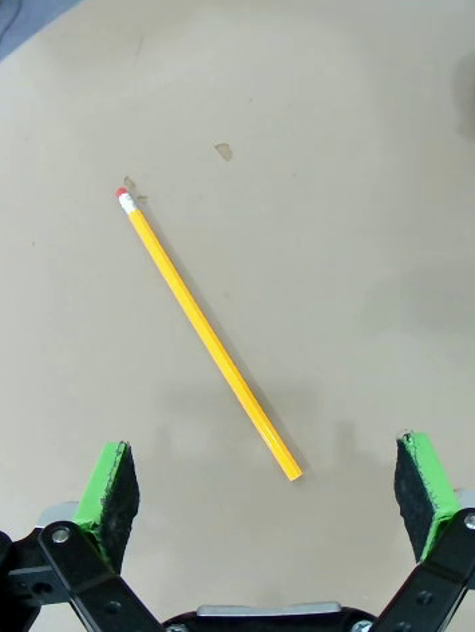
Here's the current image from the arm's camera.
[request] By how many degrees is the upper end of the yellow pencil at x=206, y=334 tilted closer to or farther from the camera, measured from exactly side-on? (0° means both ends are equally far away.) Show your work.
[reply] Ends: upper x=119, y=189; lower x=297, y=477
Axis, lower to upper (right, down, forward): (-0.53, -0.83, 0.18)
Result: 12° farther
